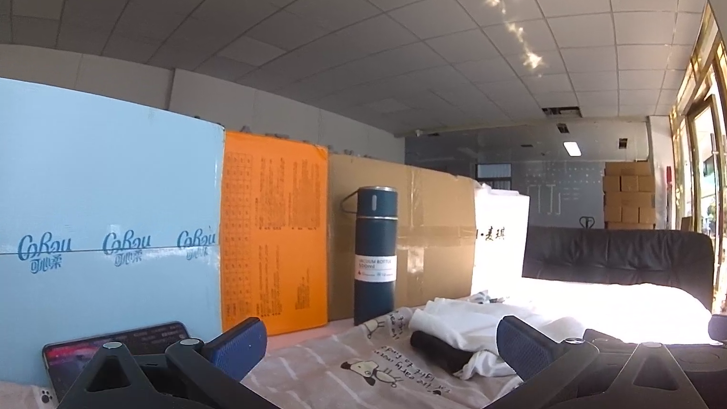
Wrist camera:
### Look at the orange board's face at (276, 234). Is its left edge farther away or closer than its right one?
Closer

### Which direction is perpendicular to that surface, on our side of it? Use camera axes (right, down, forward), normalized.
x=0.66, y=-0.05, z=-0.75

